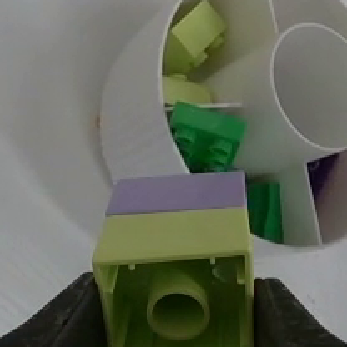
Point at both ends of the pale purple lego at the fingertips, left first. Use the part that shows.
(x=104, y=198) and (x=245, y=189)
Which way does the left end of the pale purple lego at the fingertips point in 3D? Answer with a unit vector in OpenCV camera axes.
x=-0.99, y=0.07, z=0.16
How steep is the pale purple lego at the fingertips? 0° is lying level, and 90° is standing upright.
38°
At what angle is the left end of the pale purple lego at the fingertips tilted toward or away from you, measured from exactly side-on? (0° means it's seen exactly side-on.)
Away by 9°
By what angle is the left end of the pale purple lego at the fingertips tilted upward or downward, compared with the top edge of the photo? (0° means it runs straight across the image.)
Down by 4°
